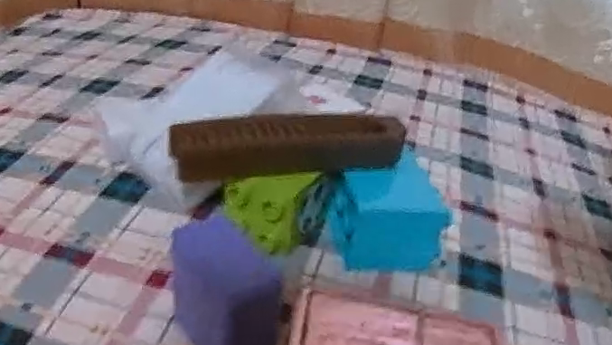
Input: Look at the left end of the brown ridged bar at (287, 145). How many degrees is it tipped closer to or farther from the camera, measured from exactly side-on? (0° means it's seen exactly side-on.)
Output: Closer by 19°.
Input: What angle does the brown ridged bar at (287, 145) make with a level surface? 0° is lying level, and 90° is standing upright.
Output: 1°.
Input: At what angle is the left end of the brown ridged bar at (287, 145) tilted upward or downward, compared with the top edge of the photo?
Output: Down by 3°.
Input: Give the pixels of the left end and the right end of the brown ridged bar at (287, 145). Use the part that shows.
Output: (169, 154) and (405, 141)
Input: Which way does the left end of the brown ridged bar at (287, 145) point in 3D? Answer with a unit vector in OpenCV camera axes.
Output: [-0.94, 0.06, -0.34]
